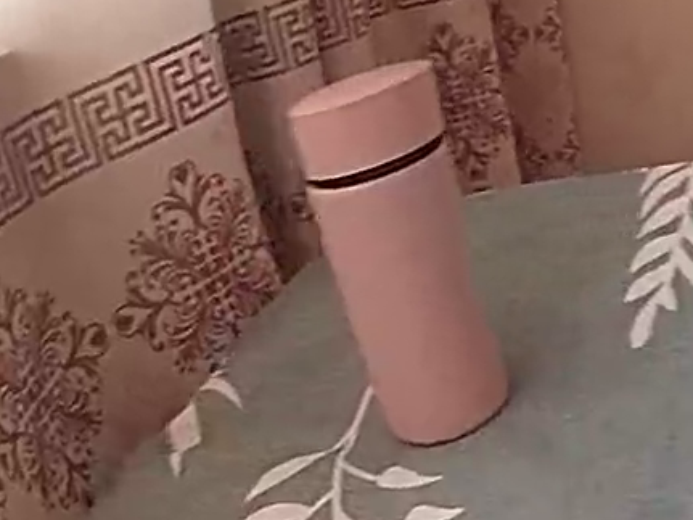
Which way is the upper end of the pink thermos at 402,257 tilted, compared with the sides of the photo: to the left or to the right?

left

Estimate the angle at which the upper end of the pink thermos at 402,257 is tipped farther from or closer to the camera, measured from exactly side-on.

22° closer

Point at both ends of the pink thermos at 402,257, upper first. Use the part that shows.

369,70 and 447,443

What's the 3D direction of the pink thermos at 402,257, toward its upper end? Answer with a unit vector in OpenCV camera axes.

x=-0.25, y=-0.90, z=-0.35

